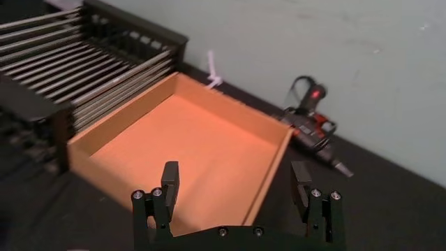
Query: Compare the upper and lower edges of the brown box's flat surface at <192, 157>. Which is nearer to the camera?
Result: the lower edge
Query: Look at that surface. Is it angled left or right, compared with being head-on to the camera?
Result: right
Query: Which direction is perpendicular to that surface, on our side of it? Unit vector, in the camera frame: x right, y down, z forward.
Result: x=0.22, y=-0.74, z=-0.64
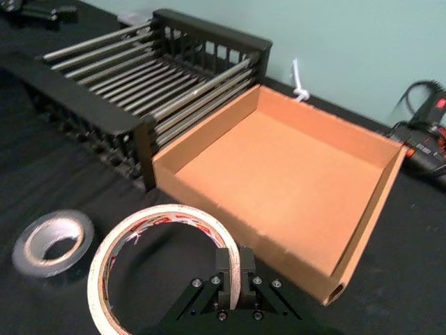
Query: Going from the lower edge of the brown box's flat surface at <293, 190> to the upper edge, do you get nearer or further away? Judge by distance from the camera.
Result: further away
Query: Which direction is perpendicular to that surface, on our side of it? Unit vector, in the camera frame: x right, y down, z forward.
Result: x=0.05, y=-0.70, z=-0.71
